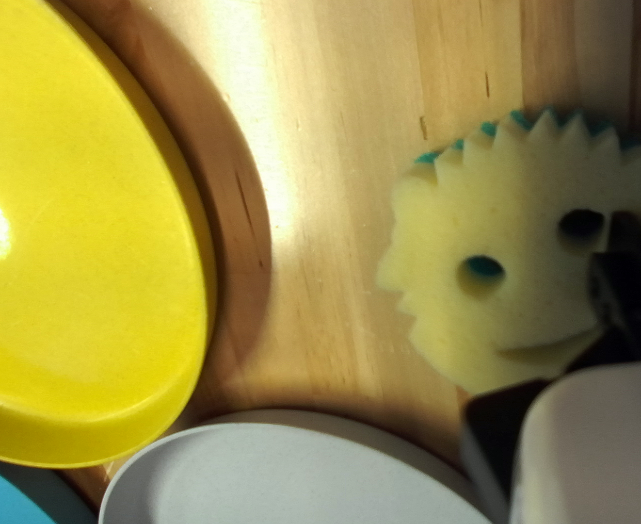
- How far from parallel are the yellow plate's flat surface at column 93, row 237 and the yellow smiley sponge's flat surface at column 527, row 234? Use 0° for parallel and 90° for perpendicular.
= 7°.
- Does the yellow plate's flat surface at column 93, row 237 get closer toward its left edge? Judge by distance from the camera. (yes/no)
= No.
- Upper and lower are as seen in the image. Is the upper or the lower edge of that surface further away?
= Lower.
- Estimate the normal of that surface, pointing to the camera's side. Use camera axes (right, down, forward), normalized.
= [-0.40, 0.41, -0.82]
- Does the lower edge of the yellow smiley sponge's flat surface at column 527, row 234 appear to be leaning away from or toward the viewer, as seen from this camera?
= Away.
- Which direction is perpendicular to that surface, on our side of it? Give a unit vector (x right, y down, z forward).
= [-0.36, 0.31, -0.88]
